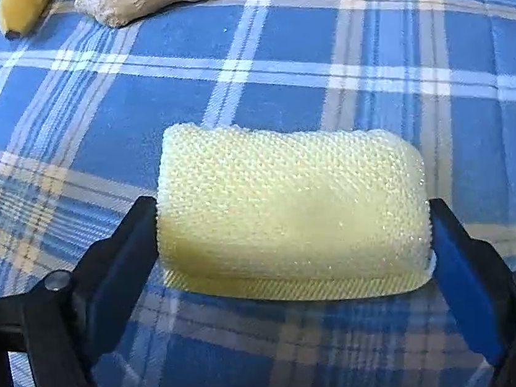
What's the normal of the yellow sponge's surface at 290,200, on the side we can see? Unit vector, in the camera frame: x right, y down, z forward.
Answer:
x=-0.15, y=-0.31, z=-0.94
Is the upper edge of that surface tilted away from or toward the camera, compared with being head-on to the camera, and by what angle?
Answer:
17 deg away.
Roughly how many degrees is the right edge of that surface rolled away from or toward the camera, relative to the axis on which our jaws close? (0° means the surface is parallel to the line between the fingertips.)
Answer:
4 deg toward.
